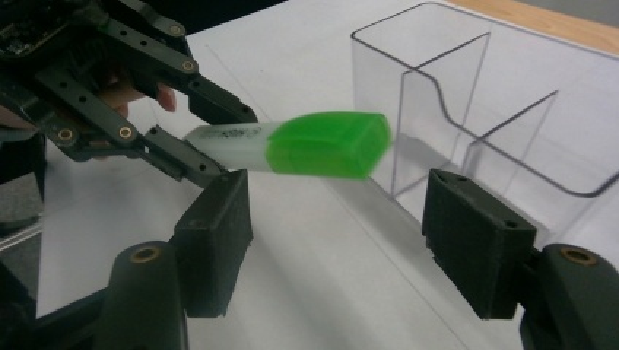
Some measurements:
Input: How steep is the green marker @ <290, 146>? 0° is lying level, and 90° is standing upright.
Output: 20°
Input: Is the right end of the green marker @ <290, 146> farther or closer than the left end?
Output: closer
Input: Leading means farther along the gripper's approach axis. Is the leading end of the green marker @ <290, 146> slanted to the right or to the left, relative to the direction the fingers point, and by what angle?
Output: 51° to the left
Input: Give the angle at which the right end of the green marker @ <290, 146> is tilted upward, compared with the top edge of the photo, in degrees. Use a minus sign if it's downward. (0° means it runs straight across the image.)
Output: 0
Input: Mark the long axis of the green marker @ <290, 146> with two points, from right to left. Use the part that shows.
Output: <390, 146> and <186, 147>
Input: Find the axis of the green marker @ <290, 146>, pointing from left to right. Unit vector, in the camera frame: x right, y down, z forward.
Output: [0.77, 0.05, -0.63]
